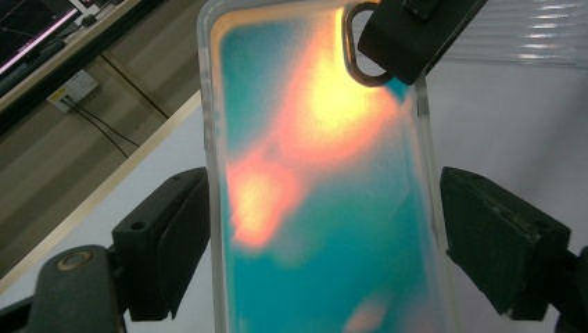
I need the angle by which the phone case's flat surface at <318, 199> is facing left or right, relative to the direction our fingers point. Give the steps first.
Normal (right, down, forward): x=-0.02, y=-0.30, z=-0.95
Fingers: x=0.00, y=-0.32, z=0.95
Result: left by 2°
